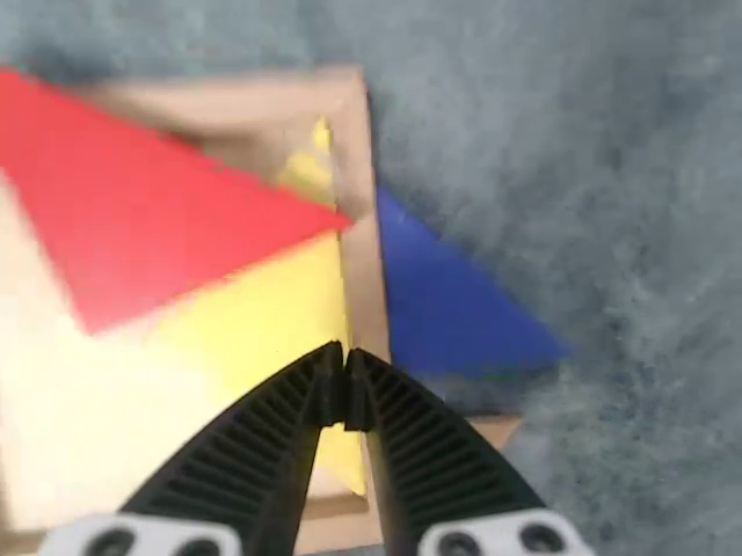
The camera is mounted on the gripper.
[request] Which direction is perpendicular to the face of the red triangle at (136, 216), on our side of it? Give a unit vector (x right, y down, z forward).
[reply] [0.04, 0.14, -0.99]
